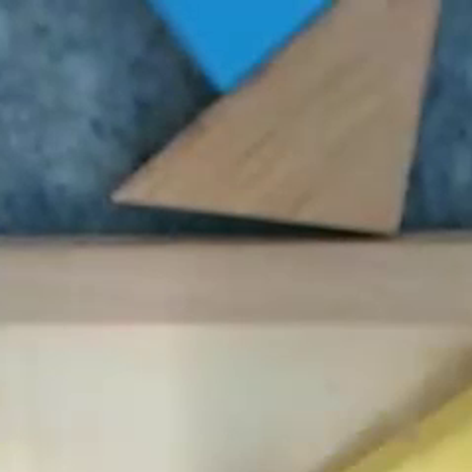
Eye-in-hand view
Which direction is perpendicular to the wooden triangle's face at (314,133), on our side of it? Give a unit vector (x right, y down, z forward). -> [-0.03, 0.17, -0.98]
